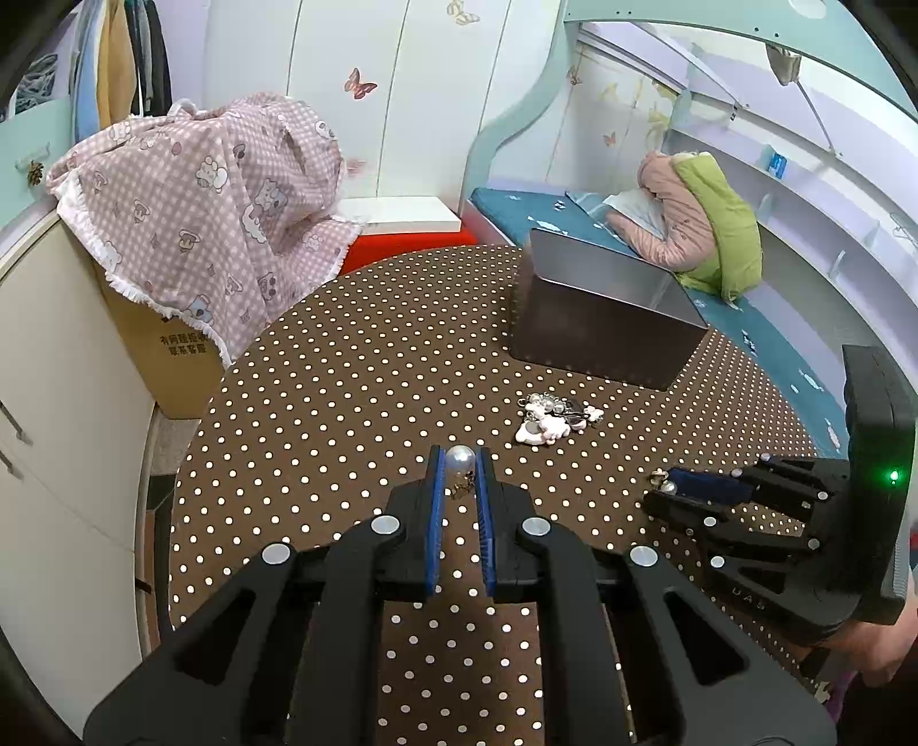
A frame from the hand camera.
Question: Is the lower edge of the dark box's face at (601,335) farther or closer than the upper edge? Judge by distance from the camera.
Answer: Farther

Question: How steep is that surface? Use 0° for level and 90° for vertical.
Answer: 90°

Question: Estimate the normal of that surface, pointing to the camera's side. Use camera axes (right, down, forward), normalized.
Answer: x=-0.12, y=0.70, z=-0.71

